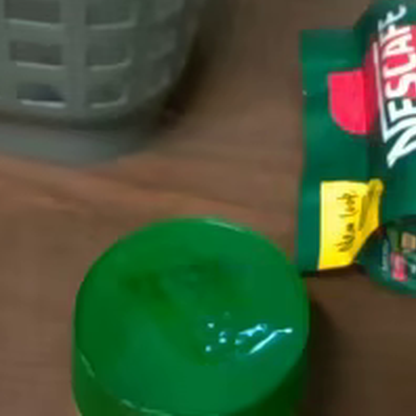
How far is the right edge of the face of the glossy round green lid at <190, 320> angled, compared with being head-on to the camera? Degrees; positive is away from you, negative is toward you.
2
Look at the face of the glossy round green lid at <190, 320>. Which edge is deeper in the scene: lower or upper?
Upper
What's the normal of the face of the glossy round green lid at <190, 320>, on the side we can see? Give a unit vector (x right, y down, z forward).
x=0.05, y=-0.70, z=-0.71
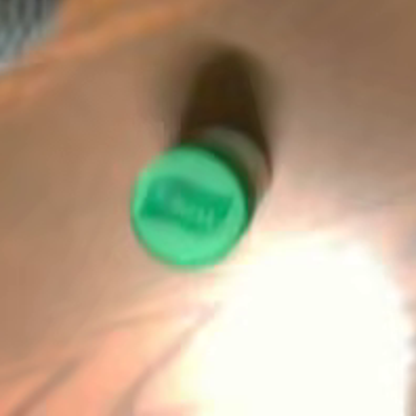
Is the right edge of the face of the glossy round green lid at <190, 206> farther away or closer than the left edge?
Closer
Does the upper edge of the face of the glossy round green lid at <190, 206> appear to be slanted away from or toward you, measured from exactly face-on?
Toward
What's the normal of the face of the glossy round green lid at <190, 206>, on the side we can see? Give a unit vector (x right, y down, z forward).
x=-0.26, y=0.26, z=-0.93
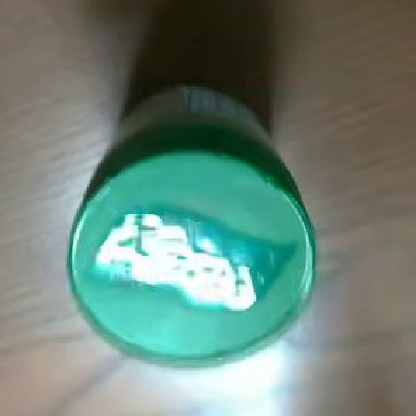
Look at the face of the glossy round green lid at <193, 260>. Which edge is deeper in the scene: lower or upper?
Lower
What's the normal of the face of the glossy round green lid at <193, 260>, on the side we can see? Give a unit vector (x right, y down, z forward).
x=0.01, y=0.42, z=-0.91
